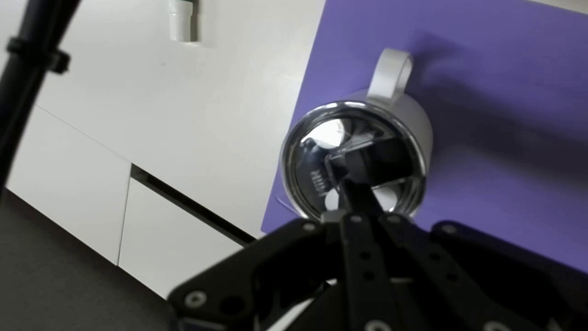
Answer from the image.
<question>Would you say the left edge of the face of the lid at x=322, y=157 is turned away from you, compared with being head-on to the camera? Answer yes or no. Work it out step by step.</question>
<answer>Normal (right, down, forward): (-0.32, 0.23, -0.92)
Result: Yes</answer>
